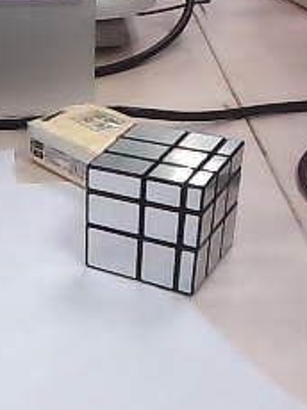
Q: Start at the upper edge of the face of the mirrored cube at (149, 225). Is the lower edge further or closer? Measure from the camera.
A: Further.
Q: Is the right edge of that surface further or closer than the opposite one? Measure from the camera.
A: Closer.
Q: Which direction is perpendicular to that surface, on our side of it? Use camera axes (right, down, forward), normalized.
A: (-0.40, 0.42, -0.81)
